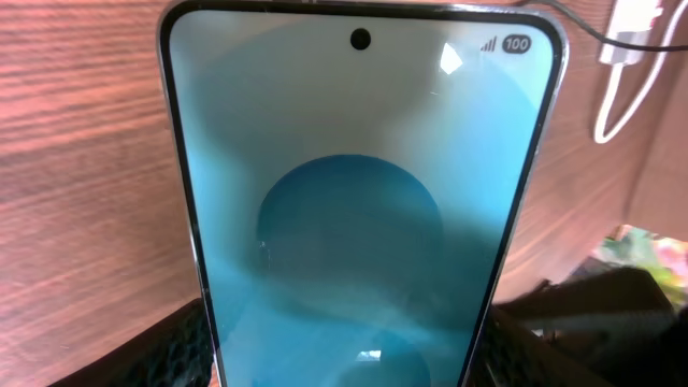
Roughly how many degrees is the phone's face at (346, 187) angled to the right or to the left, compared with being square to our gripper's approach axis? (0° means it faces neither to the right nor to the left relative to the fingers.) 1 degree left.
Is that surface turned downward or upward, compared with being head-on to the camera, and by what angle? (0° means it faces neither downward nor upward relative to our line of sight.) 24 degrees down.
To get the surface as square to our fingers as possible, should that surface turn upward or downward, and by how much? Turn it 1 degree down.
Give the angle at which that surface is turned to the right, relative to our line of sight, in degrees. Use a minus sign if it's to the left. -1
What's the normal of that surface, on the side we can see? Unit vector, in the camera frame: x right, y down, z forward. (-0.02, 0.42, -0.91)
